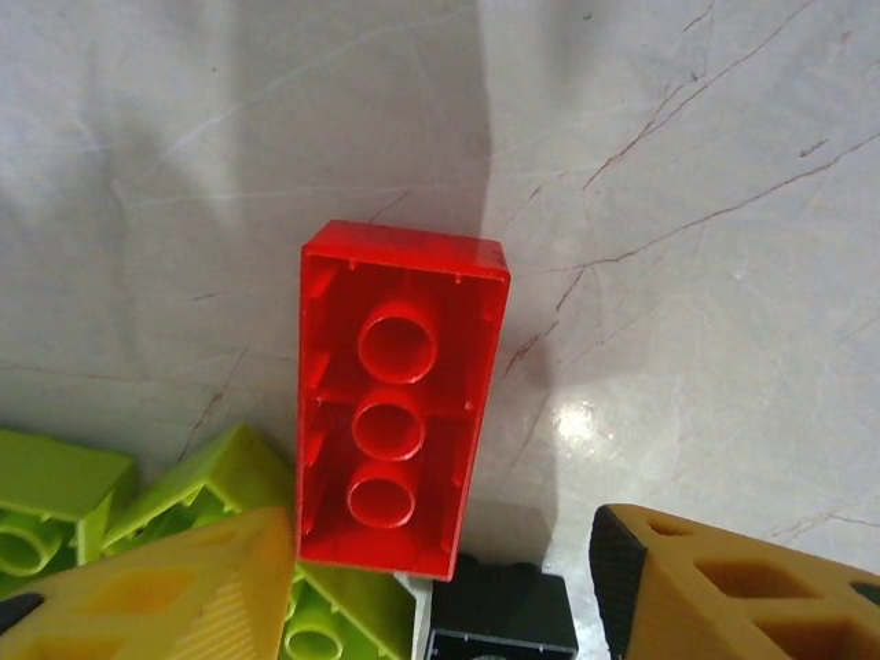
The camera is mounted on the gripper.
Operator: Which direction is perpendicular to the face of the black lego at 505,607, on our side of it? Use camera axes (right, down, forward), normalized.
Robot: x=0.16, y=-0.91, z=-0.38
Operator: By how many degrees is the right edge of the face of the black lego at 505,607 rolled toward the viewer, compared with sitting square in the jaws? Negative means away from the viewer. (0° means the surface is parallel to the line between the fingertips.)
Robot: -10
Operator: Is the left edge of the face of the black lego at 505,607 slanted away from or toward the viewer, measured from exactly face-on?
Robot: Toward the viewer.
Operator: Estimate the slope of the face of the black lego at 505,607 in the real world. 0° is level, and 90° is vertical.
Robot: 89 degrees.
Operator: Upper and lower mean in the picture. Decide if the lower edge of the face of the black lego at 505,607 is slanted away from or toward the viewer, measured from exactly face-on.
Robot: Toward the viewer.
